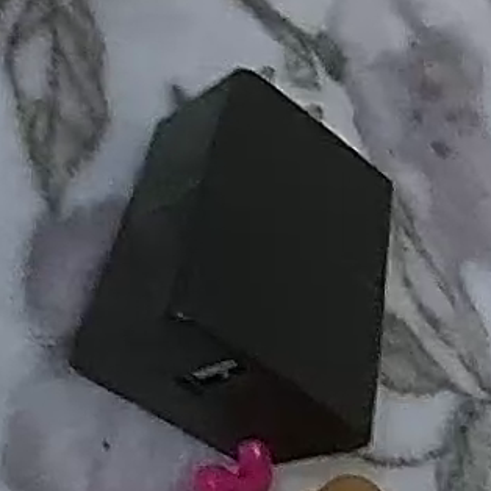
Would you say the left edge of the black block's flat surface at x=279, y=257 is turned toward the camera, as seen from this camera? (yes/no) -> yes
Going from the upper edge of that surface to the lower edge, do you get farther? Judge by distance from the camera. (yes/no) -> no
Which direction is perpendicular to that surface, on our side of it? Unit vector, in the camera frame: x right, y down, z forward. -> [0.63, -0.35, -0.69]
